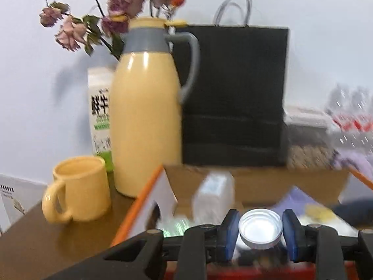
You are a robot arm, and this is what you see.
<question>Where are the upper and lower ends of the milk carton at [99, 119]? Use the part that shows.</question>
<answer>[97, 65] and [105, 172]</answer>
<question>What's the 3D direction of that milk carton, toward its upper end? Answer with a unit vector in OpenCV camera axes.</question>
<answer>x=-0.04, y=-0.97, z=-0.22</answer>
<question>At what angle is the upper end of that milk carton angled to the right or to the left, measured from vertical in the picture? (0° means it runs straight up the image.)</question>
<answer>4 deg left</answer>
